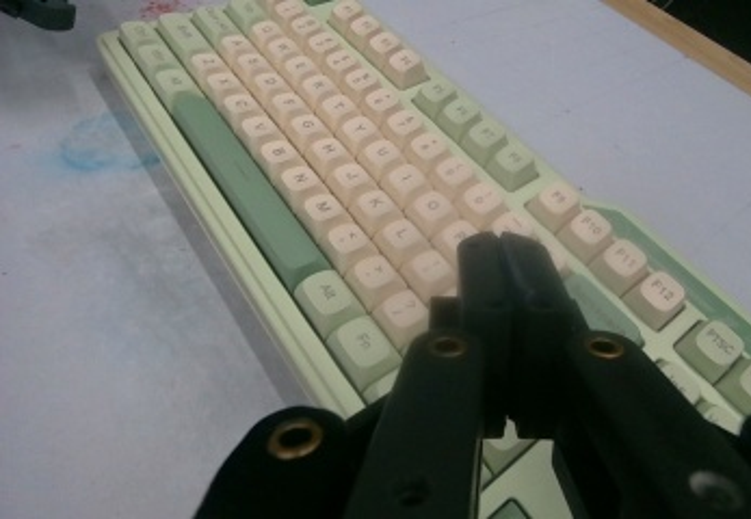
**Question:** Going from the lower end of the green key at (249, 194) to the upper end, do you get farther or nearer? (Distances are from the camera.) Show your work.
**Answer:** Ends: upper (180, 95); lower (309, 280)
Axis, lower to upper (right, down, forward): (-0.54, -0.69, 0.49)
Result: farther

